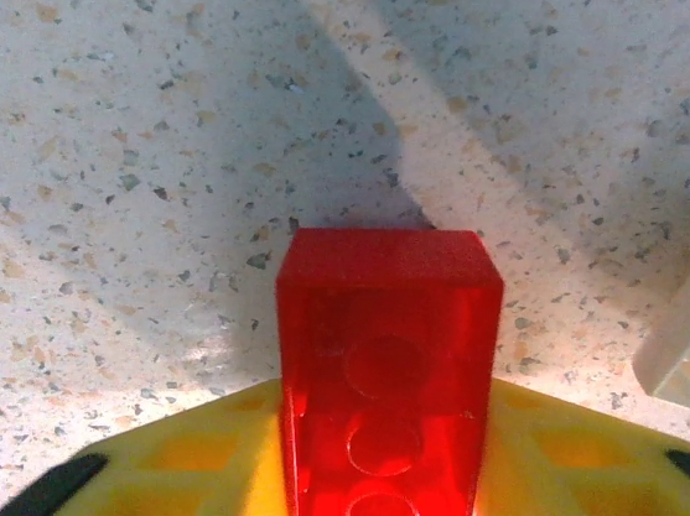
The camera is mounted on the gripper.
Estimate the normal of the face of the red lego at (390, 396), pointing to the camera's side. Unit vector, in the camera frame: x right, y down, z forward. x=-0.02, y=0.38, z=-0.92
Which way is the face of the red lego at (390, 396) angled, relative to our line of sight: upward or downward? down
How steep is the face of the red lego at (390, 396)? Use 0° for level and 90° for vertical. 3 degrees
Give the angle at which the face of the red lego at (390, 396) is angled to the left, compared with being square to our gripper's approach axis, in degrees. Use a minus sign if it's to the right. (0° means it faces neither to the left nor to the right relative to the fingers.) -2
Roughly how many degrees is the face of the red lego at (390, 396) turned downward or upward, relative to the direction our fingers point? up by 8 degrees
